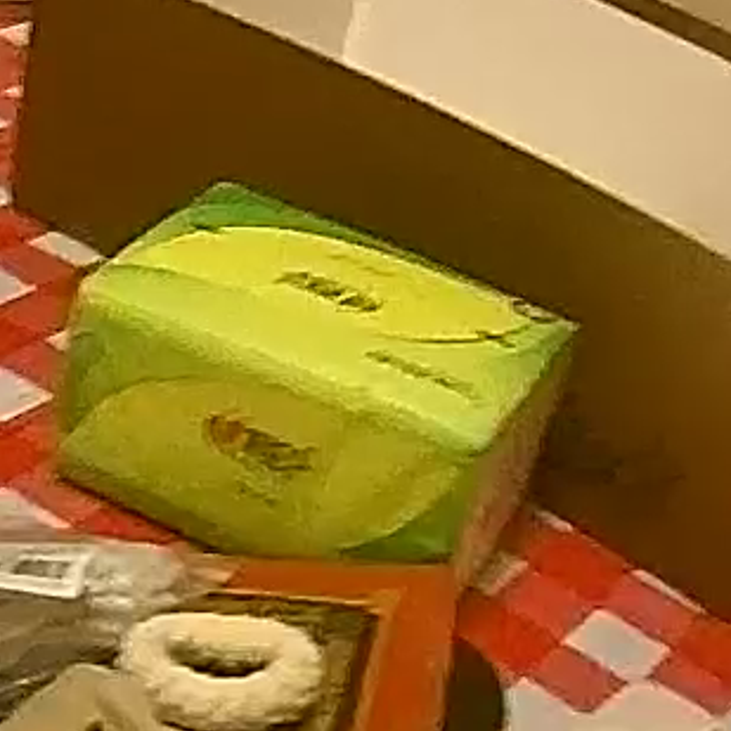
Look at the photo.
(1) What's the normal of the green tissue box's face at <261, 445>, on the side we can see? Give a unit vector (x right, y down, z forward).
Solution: (-0.38, 0.40, -0.83)
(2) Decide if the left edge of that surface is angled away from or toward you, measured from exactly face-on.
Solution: Away.
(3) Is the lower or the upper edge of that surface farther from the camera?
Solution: Lower.
